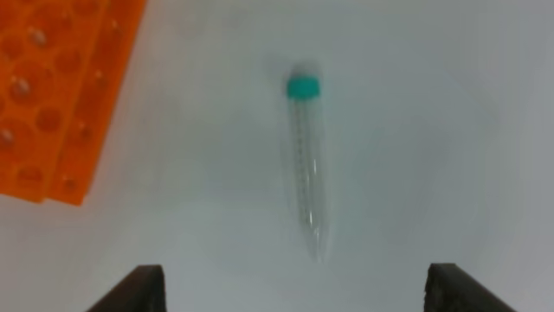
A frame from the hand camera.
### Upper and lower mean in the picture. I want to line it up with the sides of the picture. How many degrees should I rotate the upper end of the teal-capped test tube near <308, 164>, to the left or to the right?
Turn it 4° right

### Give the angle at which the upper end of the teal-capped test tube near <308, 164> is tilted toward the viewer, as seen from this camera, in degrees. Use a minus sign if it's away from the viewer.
-10

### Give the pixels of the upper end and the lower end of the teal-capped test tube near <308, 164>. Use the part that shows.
<301, 68> and <316, 260>

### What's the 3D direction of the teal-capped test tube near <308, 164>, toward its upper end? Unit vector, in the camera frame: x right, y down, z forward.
[-0.06, -0.98, 0.19]

